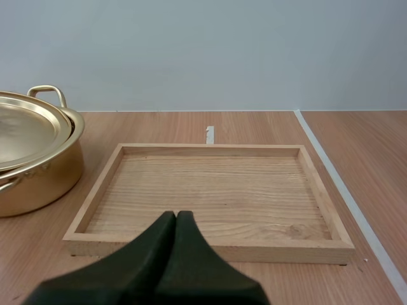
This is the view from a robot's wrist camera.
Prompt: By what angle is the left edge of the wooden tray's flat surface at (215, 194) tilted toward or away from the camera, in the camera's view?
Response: 0°

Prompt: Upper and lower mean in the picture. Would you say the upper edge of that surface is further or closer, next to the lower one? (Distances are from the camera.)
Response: Further

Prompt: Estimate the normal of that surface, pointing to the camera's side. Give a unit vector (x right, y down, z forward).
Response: (-0.03, -0.81, -0.59)

